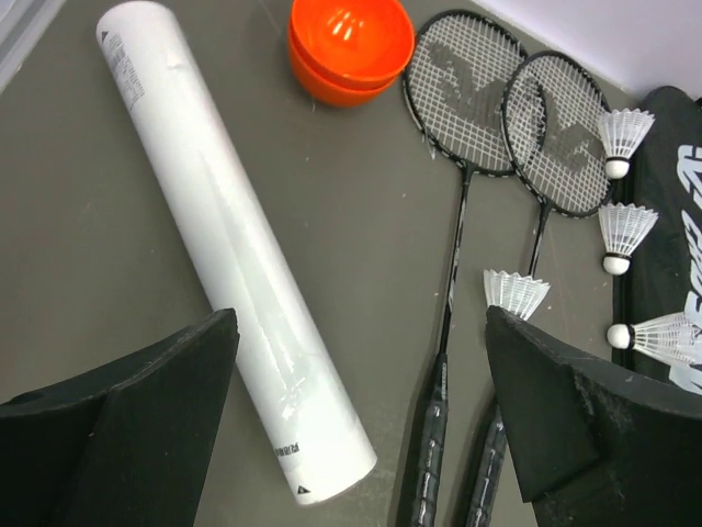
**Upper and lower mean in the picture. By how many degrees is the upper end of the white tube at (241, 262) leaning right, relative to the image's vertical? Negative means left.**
-24

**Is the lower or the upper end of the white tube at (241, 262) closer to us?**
The lower end

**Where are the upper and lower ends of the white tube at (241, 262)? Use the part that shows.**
(126, 3) and (343, 490)

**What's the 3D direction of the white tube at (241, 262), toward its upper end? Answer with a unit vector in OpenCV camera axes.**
(-0.43, -0.90, 0.12)

